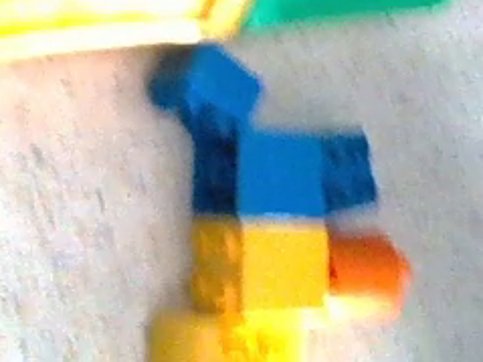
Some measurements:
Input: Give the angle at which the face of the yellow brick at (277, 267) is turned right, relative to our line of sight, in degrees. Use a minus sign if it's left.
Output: 38
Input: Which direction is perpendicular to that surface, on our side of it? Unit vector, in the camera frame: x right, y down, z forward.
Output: x=0.58, y=0.03, z=-0.81
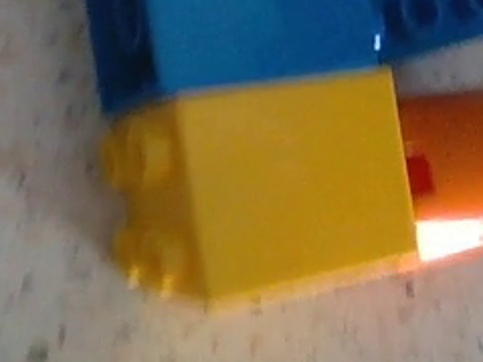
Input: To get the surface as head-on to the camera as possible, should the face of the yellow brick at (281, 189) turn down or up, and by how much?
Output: turn it down by 1°
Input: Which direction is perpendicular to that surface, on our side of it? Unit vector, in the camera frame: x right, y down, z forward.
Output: x=0.42, y=-0.02, z=-0.91
